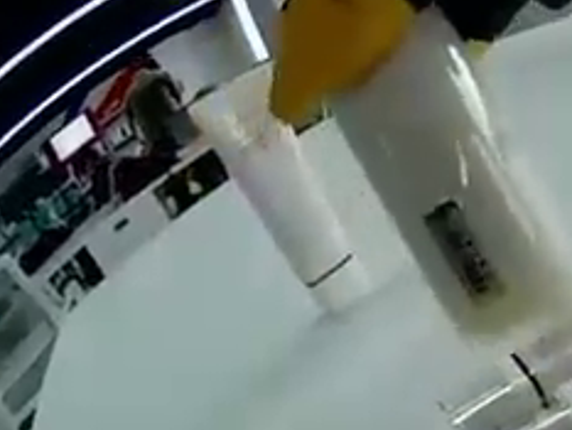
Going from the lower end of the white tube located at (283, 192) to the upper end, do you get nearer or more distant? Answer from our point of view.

Nearer.

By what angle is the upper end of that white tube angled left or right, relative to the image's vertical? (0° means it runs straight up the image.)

Left by 31°.

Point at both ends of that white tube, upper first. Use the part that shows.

(221, 85) and (350, 298)

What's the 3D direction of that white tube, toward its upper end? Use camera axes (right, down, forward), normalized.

[-0.53, -0.81, -0.24]

